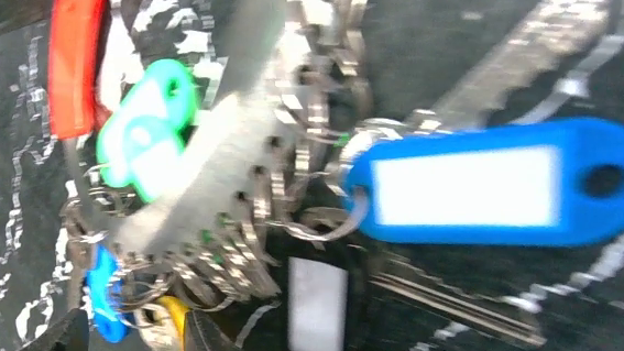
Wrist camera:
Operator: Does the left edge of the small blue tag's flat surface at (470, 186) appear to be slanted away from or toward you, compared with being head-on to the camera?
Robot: Away from me
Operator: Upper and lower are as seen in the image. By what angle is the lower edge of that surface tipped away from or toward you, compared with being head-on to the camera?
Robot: 7° away from me
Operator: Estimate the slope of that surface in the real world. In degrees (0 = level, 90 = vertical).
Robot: 4°
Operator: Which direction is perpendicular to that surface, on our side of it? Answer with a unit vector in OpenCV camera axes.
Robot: [-0.45, 0.10, -0.89]
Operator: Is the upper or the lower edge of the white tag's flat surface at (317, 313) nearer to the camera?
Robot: The upper edge
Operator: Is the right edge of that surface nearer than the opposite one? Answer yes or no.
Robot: Yes
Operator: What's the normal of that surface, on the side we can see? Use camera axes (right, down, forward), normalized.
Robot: [-0.49, 0.17, -0.86]
